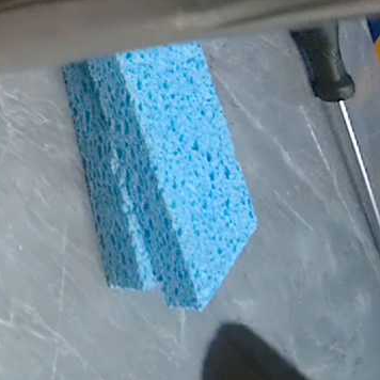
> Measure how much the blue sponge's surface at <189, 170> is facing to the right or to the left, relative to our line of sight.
65 degrees to the right
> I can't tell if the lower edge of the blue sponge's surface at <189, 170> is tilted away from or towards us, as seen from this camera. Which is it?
towards us
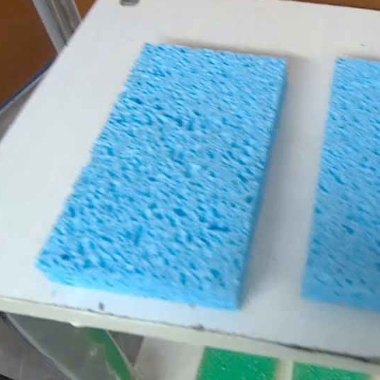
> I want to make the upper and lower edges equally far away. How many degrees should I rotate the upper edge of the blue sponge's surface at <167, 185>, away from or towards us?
turn it 36 degrees towards us
